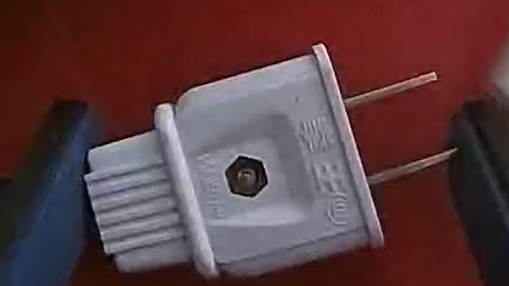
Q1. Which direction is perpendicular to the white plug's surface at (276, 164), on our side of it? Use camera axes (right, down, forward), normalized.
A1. x=0.03, y=0.05, z=-1.00

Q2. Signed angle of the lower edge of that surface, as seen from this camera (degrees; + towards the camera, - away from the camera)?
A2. -4

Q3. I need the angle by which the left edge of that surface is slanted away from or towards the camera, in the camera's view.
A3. 4° towards.

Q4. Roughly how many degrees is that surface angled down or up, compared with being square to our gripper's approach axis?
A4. 29° up.

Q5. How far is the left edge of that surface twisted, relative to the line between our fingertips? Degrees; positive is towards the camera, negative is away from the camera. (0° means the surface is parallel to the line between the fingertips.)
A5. 3

